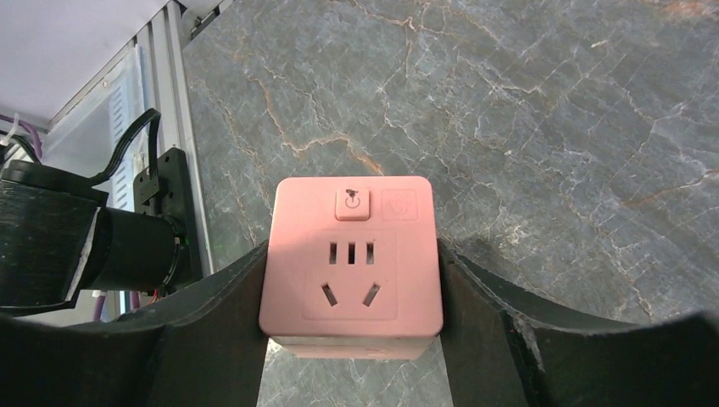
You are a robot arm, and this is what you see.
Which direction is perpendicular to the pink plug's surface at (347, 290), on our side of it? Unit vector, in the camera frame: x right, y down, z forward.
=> (-0.05, -0.46, -0.89)
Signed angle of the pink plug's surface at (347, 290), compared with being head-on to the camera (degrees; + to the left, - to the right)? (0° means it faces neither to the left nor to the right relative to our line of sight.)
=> 5
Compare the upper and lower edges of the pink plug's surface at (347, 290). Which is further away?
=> Upper.
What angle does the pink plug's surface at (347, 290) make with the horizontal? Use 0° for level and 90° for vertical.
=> 28°.
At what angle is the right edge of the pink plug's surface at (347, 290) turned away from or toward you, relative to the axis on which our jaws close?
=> Toward by 3°.
